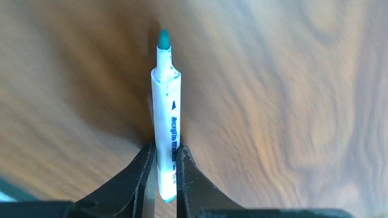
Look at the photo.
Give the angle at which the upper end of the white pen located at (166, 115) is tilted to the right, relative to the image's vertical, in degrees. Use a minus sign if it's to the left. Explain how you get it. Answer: Ends: upper (165, 30); lower (167, 201)
Result: -1
